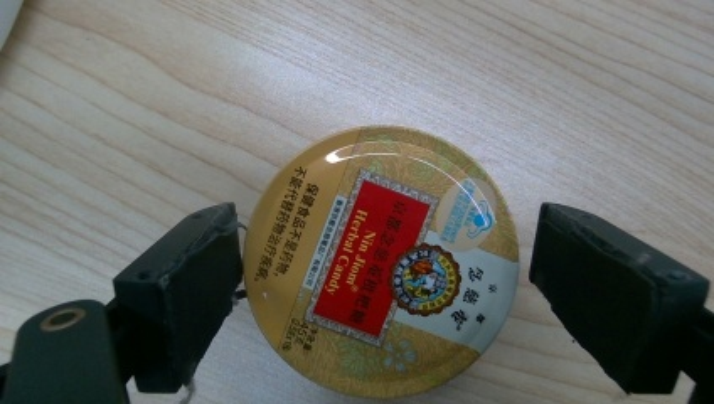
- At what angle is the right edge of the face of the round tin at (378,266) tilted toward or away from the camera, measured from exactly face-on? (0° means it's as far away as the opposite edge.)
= 5° away
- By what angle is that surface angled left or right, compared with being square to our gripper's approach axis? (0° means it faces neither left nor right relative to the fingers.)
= 1° right
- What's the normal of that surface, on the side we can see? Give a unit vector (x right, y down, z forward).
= [0.02, 0.05, -1.00]
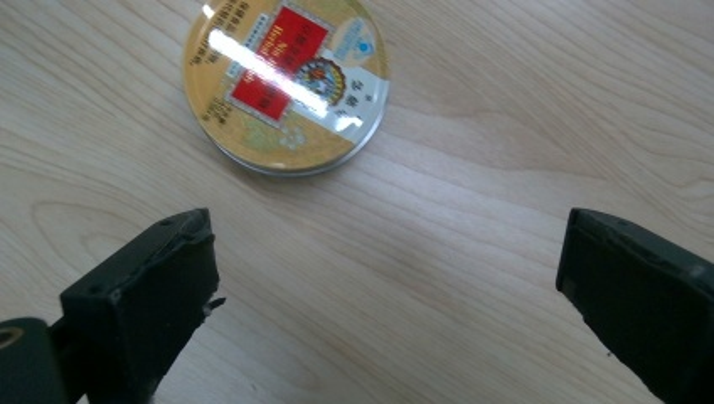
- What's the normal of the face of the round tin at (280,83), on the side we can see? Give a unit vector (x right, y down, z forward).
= [0.10, -0.05, -0.99]
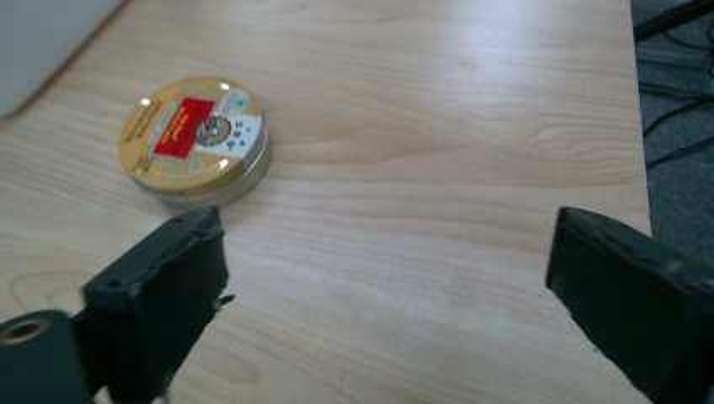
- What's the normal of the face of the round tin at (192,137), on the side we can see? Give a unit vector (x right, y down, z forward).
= [-0.04, -0.46, -0.89]
